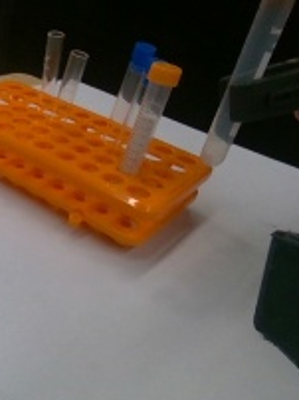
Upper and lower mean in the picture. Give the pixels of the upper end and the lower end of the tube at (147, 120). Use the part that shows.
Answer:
(167, 63) and (128, 174)
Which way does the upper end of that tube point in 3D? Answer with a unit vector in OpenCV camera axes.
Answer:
(0.32, -0.84, -0.45)
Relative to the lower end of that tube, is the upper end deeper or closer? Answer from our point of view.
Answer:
Closer.
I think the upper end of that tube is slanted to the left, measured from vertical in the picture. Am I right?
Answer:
No.
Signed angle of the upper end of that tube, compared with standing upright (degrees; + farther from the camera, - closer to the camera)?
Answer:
2
